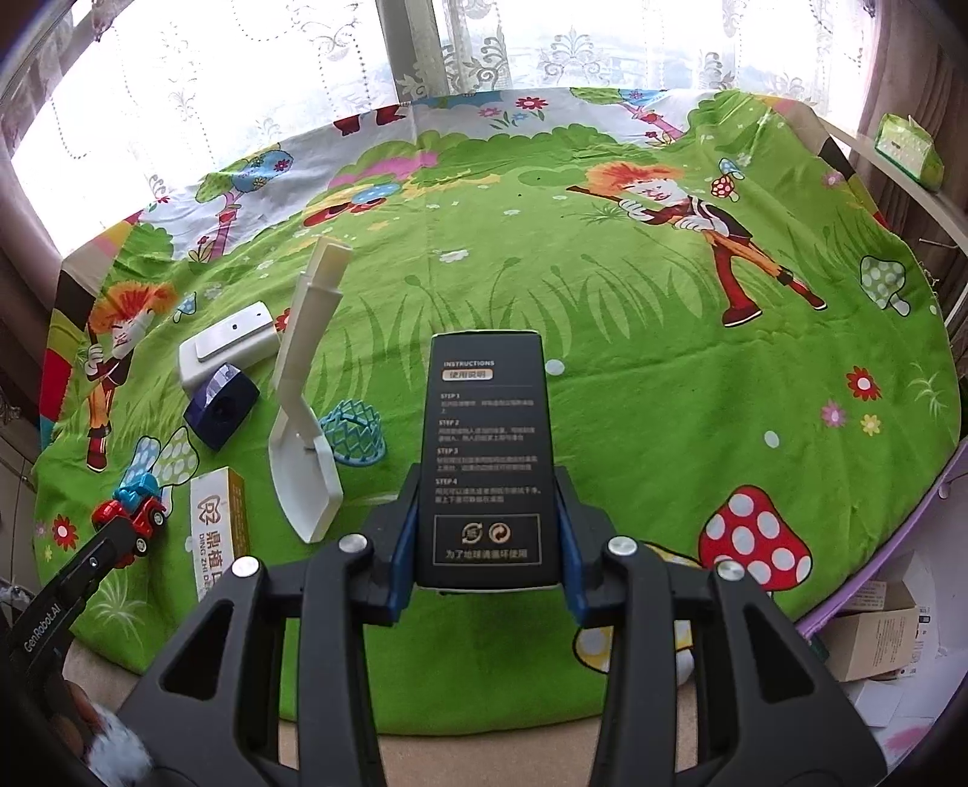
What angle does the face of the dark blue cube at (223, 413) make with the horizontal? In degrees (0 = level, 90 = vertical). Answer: 85°
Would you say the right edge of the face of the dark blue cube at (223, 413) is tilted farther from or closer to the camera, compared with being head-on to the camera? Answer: Farther from the camera
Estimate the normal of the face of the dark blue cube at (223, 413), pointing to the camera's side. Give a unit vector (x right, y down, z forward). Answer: (0.86, 0.28, -0.43)
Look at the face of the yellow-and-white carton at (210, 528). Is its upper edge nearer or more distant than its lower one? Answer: More distant
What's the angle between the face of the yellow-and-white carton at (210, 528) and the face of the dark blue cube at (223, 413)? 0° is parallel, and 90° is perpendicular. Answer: 82°
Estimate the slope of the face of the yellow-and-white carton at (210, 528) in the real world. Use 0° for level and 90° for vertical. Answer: 5°
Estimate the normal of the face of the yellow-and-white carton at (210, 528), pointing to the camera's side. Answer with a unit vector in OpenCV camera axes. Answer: (-0.04, -0.59, -0.80)
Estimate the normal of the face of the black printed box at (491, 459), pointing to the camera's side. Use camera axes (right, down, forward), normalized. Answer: (-0.04, -0.50, -0.86)
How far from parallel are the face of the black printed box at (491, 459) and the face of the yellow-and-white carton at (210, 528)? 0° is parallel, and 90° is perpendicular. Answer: 6°
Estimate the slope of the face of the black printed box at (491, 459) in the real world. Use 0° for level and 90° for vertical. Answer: 7°
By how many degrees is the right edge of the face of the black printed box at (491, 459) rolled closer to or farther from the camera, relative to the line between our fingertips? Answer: Closer to the camera by 2°
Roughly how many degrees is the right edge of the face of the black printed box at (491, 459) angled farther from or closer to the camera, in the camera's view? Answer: Closer to the camera by 1°
